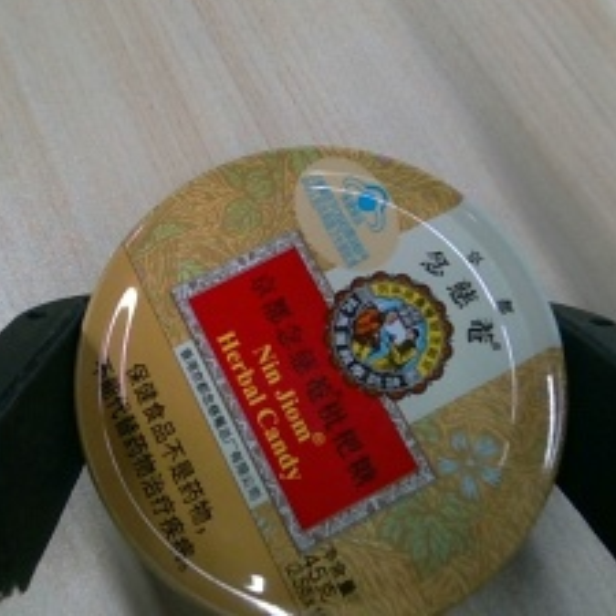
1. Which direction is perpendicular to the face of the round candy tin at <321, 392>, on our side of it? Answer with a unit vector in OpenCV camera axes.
x=0.08, y=-0.23, z=-0.97
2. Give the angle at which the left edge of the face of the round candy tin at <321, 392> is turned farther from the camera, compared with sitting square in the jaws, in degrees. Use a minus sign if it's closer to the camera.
1
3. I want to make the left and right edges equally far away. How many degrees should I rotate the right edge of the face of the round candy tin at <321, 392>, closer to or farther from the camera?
Turn it 6° closer to the camera
